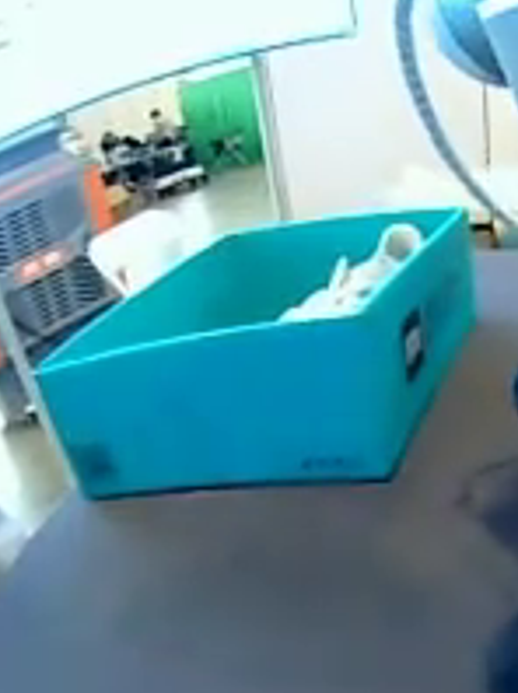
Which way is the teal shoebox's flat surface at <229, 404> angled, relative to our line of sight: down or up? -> Down
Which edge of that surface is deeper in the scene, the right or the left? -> Left
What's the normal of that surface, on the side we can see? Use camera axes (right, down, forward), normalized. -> [-0.38, 0.43, -0.82]
